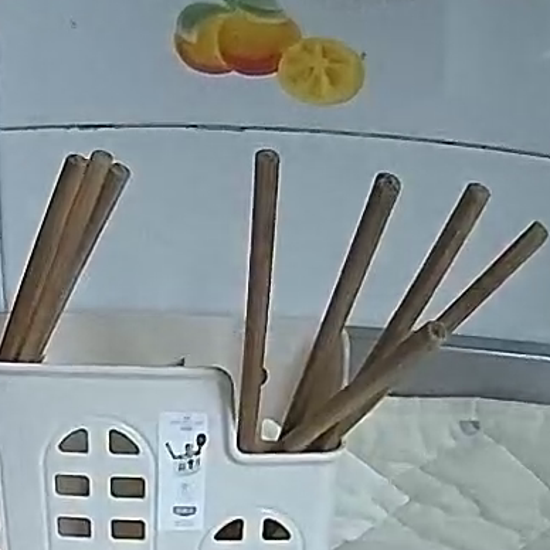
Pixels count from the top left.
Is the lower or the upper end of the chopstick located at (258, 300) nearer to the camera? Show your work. Ends: upper (268, 149); lower (244, 451)
Axis, lower to upper (right, down, forward): [0.08, -0.76, -0.65]
Result: Upper
